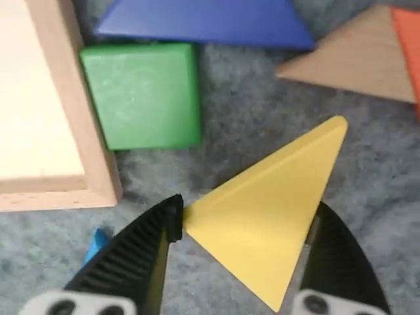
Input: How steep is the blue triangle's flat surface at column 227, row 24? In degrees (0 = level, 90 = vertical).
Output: 2°
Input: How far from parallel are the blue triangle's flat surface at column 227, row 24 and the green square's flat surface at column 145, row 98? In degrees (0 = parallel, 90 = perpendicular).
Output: 2°
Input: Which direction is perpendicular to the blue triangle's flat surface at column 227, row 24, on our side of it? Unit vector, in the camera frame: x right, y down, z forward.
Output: (-0.03, 0.52, -0.85)
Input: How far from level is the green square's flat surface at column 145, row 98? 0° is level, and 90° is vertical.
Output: 2°
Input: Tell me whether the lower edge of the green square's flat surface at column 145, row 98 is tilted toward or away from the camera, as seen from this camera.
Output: Away from the camera
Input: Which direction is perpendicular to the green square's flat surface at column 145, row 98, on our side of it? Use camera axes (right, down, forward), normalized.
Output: (-0.06, 0.50, -0.86)
